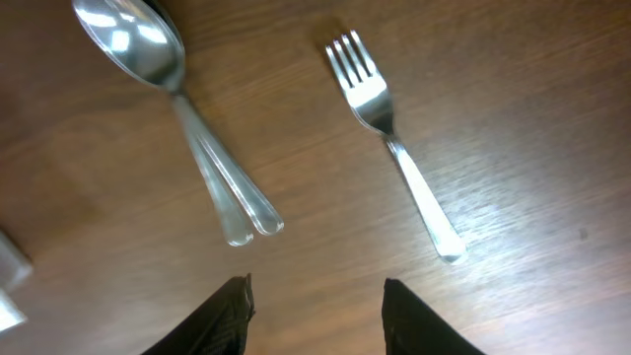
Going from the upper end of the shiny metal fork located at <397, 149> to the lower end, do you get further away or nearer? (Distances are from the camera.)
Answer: further away
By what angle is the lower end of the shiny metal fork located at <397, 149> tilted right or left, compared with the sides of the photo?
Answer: right by 29°
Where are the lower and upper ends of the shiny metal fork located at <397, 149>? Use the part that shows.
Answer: <458, 263> and <336, 39>
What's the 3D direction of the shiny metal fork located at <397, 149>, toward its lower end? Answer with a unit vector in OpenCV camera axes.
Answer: (0.52, 0.81, 0.27)
